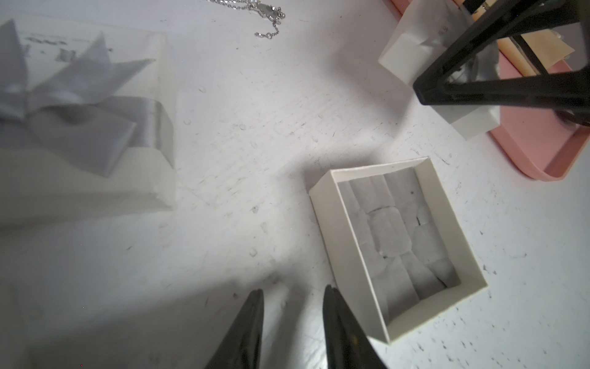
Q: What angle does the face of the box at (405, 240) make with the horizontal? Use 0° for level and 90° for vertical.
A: 2°
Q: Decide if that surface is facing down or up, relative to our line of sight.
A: up
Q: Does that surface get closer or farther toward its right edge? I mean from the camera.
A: farther
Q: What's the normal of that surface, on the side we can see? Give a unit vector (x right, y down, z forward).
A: (0.27, -0.34, -0.90)
